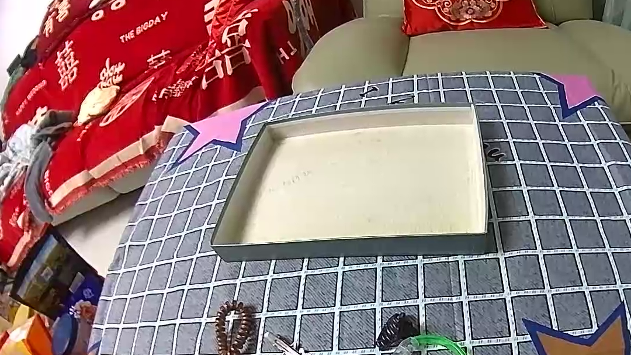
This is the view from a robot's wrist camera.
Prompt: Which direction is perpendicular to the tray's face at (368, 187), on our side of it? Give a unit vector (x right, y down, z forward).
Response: [-0.30, -0.70, -0.65]

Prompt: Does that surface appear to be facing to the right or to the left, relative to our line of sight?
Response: To the left.

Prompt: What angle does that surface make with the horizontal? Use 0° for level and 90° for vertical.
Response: 1°.

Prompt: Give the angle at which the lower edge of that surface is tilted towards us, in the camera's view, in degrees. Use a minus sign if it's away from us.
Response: 44

